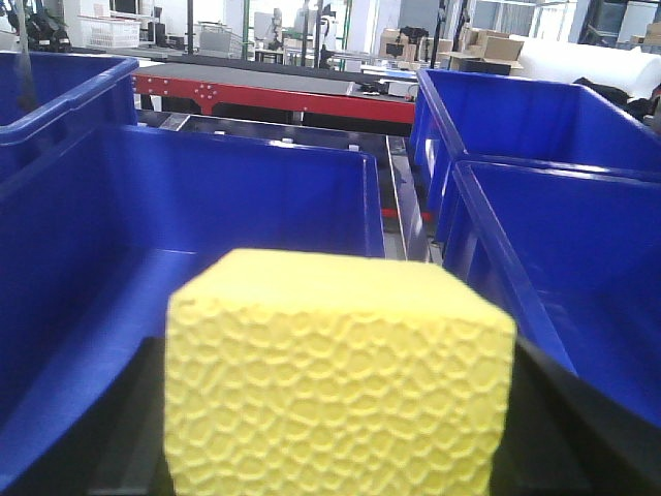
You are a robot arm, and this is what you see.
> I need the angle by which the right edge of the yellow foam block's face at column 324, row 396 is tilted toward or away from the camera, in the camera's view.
away from the camera by 5°
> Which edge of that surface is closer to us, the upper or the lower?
the upper edge
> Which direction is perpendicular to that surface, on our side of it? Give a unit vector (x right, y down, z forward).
(0.08, 0.27, -0.96)
